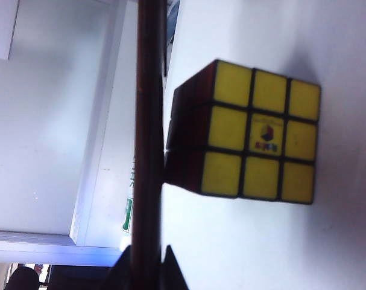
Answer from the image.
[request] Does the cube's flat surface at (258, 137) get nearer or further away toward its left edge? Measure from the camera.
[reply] Nearer
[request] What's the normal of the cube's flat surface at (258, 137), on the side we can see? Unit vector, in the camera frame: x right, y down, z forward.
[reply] x=0.33, y=-0.04, z=-0.94
